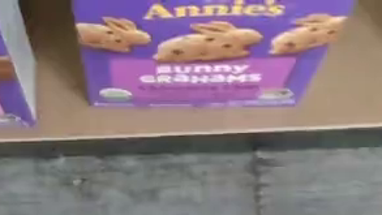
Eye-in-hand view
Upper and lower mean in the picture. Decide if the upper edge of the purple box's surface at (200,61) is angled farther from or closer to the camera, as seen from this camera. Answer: Closer to the camera
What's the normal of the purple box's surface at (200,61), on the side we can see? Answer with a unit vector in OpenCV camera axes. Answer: (0.02, 0.95, -0.32)
